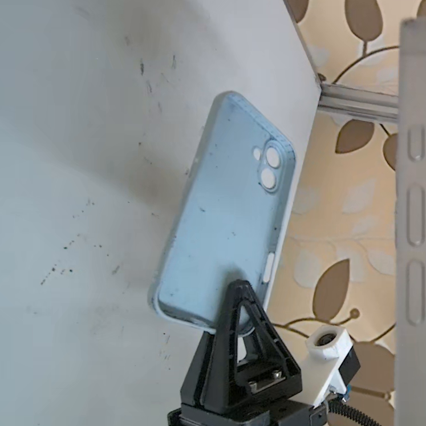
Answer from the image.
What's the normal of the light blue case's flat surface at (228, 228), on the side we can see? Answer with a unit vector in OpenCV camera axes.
[0.61, -0.21, -0.77]
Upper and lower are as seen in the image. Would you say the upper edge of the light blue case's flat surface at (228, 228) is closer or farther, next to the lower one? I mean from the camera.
Farther.
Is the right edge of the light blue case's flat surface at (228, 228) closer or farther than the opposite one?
Farther.
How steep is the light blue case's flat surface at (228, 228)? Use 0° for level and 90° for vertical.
27°.
